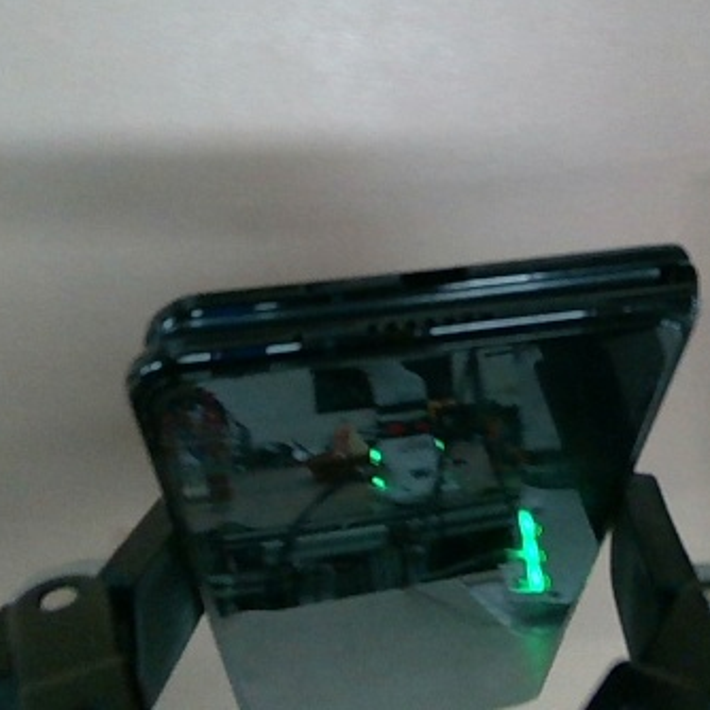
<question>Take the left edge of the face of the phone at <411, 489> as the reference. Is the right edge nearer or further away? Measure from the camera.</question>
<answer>Further away</answer>
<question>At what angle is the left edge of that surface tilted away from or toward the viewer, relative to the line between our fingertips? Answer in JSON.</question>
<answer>{"direction": "toward", "degrees": 9}</answer>
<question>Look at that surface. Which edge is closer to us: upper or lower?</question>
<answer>Upper</answer>
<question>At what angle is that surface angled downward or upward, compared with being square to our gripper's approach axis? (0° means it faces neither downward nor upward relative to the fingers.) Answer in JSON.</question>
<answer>{"direction": "down", "degrees": 34}</answer>
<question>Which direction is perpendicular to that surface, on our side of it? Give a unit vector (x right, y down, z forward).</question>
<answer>x=0.08, y=0.77, z=-0.63</answer>
